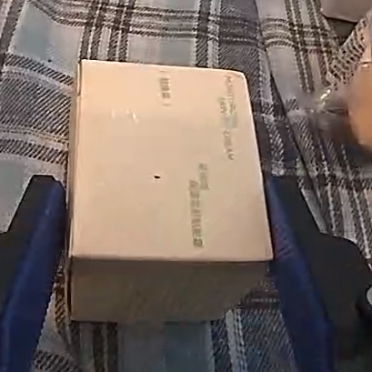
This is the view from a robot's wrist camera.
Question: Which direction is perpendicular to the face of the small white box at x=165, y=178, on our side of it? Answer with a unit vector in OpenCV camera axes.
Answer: x=0.20, y=-0.47, z=-0.86

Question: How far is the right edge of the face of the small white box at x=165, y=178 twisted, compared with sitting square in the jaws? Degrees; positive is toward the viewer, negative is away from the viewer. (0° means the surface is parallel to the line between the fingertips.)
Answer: -9

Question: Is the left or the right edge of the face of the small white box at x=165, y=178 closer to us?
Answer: Left

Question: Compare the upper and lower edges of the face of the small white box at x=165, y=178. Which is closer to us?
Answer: Lower

